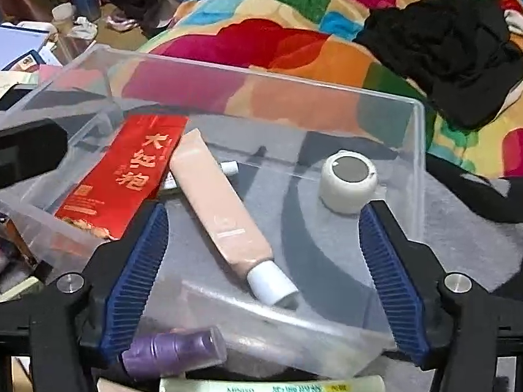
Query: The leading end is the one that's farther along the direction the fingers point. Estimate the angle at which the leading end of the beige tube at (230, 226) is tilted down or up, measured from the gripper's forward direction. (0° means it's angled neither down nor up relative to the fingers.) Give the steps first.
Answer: Ends: upper (177, 138); lower (287, 311)
Axis, lower to upper (right, down, forward): (-0.50, -0.67, 0.55)
Fingers: (-0.01, -0.45, 0.89)
Result: up by 23°
